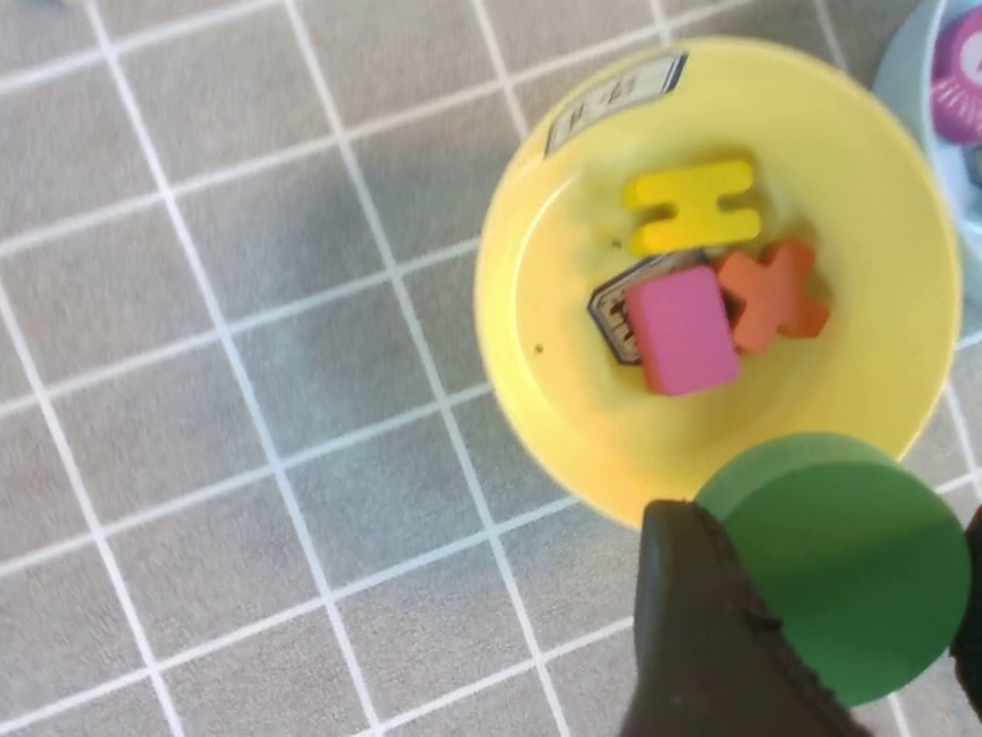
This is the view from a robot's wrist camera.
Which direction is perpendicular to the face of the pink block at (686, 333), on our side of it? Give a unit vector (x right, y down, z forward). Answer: x=0.06, y=-0.01, z=-1.00
